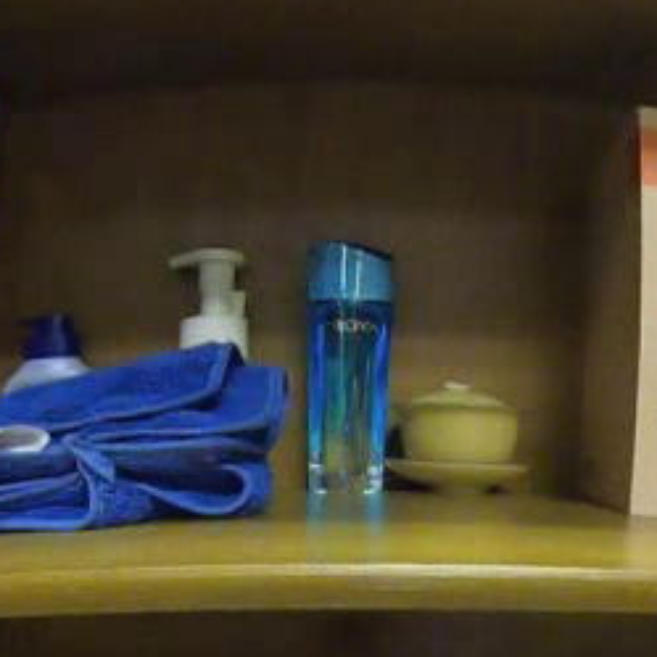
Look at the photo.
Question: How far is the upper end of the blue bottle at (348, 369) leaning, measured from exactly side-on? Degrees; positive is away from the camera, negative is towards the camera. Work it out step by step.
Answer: Ends: upper (348, 241); lower (348, 500)
Axis, lower to upper (right, down, forward): (-0.01, -1.00, 0.08)
Result: 2

